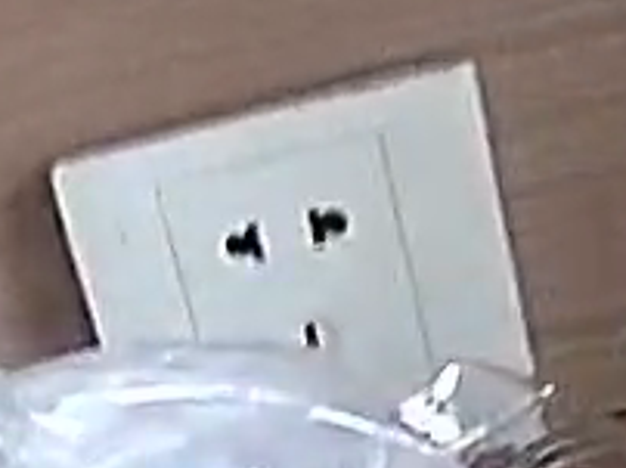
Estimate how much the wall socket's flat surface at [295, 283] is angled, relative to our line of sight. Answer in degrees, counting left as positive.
1
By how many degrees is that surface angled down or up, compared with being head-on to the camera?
21° down
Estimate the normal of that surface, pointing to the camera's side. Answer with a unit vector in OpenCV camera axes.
[-0.01, 0.33, -0.94]
